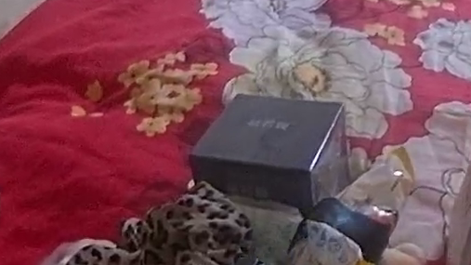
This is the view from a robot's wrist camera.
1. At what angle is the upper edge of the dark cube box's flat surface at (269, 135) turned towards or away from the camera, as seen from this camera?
Away from the camera by 56 degrees
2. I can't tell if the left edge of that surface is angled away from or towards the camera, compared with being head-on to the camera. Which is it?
Away from the camera
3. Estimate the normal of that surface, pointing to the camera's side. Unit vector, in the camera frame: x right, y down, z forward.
[-0.15, -0.83, -0.54]
